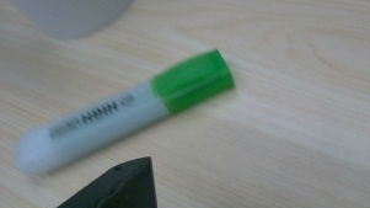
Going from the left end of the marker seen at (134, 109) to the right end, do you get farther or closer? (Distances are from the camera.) Closer.
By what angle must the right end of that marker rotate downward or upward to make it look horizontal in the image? Turn it down by 25°.
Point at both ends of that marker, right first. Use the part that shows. (227, 66) and (15, 164)
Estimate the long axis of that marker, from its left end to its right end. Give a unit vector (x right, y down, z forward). (0.89, -0.44, -0.09)
